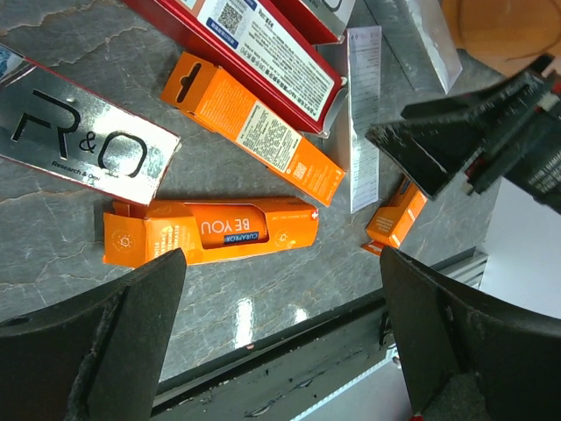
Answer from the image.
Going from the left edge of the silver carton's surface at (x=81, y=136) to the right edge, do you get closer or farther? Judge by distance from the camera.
farther
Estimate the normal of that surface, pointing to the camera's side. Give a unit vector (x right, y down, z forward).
[0.63, 0.30, -0.72]
